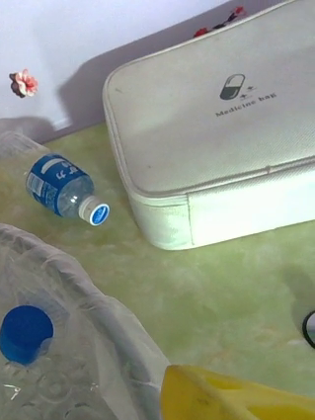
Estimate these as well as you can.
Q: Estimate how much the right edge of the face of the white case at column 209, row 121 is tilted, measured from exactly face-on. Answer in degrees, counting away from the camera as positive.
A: -5
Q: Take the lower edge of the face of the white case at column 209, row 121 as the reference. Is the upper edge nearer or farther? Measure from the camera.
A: farther
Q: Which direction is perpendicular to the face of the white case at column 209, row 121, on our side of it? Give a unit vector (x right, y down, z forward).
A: (-0.12, -0.57, -0.81)
